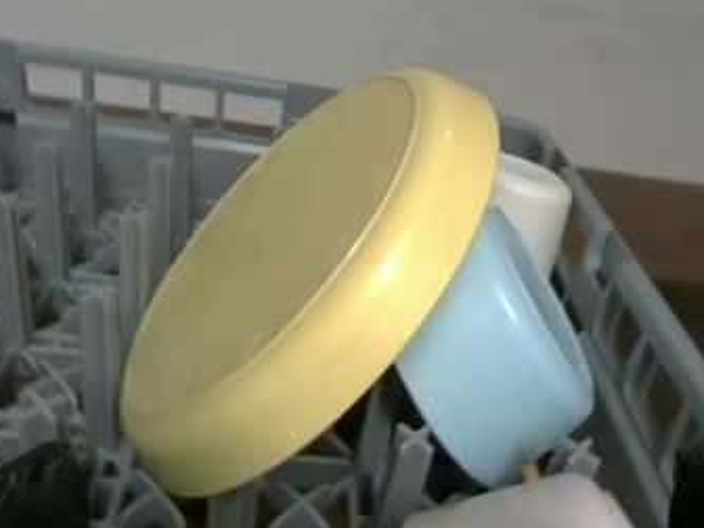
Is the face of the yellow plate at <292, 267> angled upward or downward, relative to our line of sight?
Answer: Up.
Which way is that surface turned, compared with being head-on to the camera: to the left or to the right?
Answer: Left.
